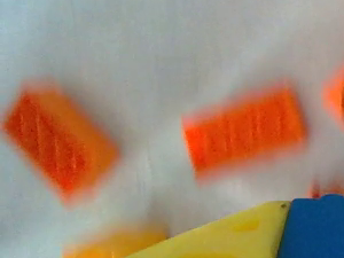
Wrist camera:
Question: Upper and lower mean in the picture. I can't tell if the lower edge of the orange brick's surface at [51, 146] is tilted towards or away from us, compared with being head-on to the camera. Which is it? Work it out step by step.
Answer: Normal (right, down, forward): x=-0.56, y=0.13, z=-0.82
Result: away from us

